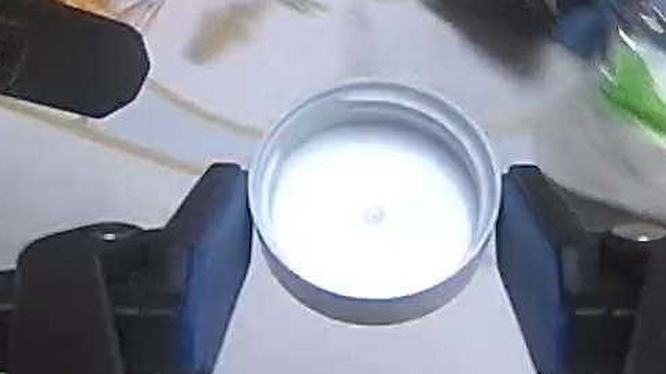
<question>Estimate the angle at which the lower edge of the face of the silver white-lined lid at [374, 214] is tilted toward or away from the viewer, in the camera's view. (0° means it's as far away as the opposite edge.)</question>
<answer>25 degrees toward</answer>
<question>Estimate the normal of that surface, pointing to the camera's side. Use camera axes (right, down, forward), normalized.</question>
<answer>x=-0.01, y=-0.44, z=-0.90</answer>
